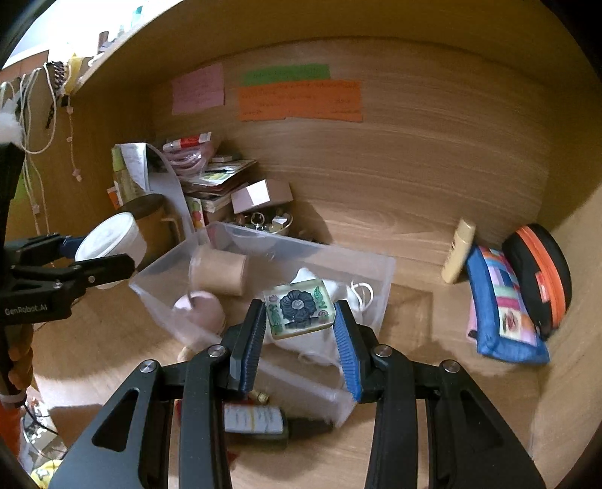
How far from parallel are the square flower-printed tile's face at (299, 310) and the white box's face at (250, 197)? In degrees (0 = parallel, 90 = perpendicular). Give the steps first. Normal (right, down, forward): (-0.01, -0.60, -0.80)
Other normal: (-0.43, 0.22, -0.88)
Result: 55 degrees
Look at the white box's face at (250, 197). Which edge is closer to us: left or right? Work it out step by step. Normal (right, down, forward): (-0.43, 0.22, -0.88)
Result: the right edge
